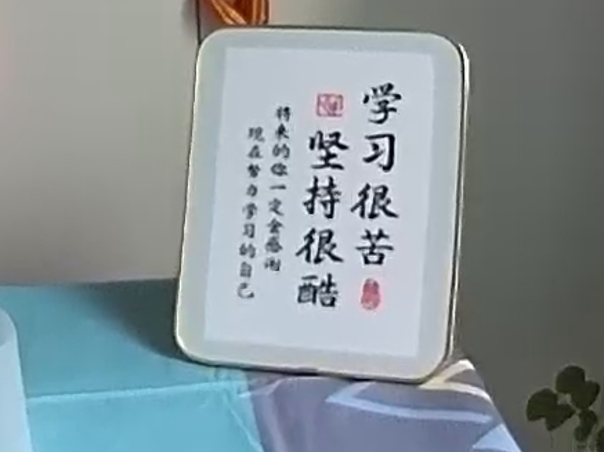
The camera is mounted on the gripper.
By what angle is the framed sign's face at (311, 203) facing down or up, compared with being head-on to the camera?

5 deg up

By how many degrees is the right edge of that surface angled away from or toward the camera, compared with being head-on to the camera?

8 deg toward

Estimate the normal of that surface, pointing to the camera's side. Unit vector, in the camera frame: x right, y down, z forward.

x=-0.15, y=-0.06, z=-0.99

